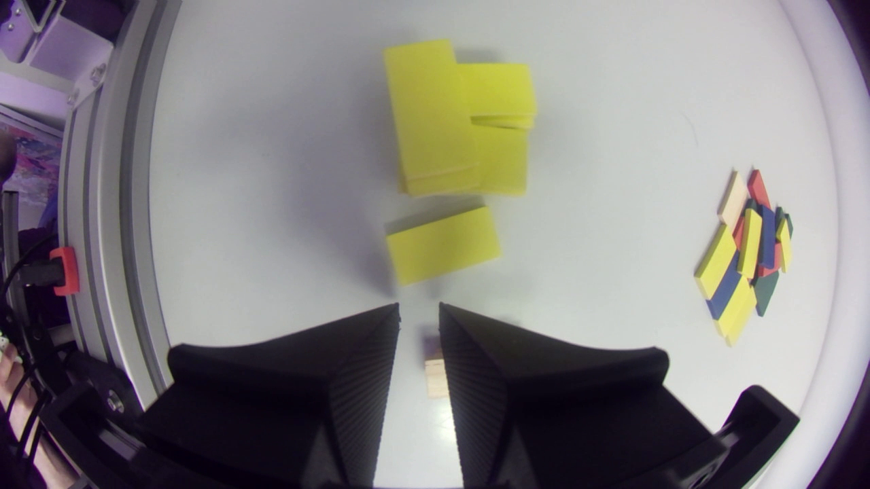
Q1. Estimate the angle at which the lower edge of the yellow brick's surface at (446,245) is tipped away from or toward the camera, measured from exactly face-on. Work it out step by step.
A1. Normal (right, down, forward): (0.03, 0.05, -1.00)
Result: Away by 3 degrees.

